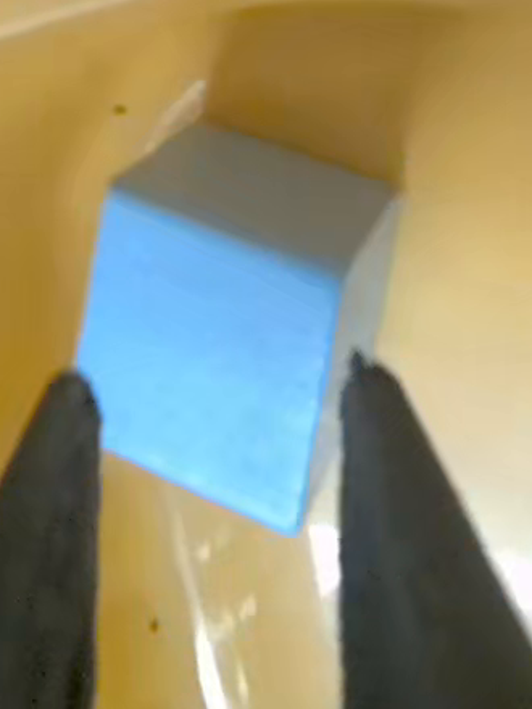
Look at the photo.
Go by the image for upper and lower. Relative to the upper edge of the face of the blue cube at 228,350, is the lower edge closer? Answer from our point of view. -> no
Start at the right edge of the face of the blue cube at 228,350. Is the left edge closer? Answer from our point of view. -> no
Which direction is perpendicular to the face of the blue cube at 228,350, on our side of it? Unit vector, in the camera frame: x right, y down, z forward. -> (-0.28, 0.42, -0.86)
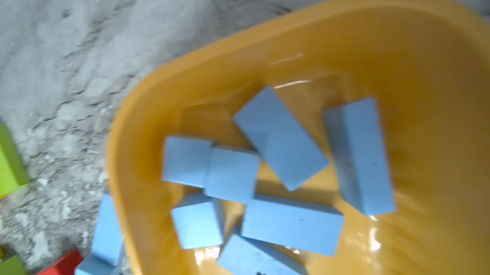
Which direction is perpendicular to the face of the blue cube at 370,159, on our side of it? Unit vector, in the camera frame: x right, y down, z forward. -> (0.02, 0.04, -1.00)
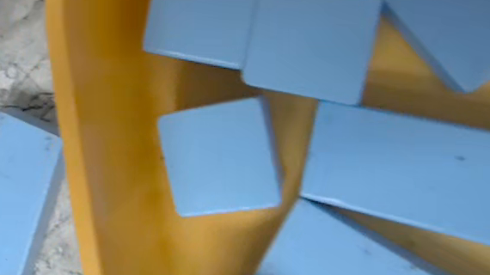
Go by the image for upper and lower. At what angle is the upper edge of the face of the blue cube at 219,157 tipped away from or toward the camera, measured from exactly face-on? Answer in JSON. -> {"direction": "toward", "degrees": 7}
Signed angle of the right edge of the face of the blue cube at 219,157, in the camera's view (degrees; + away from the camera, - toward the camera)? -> -6
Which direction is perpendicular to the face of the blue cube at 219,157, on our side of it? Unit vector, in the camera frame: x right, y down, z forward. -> (-0.06, 0.10, -0.99)
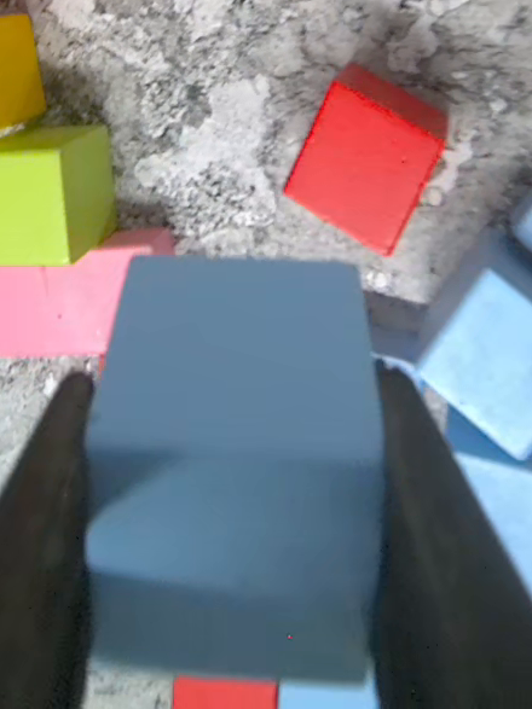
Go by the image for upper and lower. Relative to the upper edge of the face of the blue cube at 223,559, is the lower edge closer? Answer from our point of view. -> no
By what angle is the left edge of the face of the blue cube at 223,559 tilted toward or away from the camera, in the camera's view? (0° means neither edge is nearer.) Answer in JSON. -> {"direction": "away", "degrees": 6}
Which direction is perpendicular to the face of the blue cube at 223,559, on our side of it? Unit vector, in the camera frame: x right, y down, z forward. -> (-0.03, 0.51, -0.86)
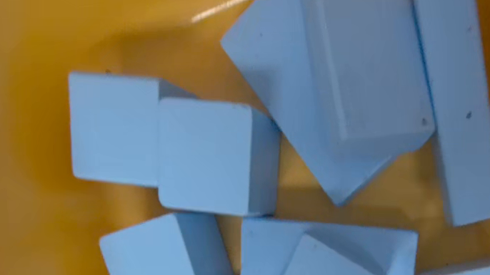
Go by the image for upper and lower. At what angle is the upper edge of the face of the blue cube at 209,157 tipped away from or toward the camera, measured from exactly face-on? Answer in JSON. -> {"direction": "away", "degrees": 4}
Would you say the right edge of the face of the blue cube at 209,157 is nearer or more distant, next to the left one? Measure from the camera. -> nearer
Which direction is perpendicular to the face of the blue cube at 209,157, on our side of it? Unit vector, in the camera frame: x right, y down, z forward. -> (-0.31, -0.11, -0.94)
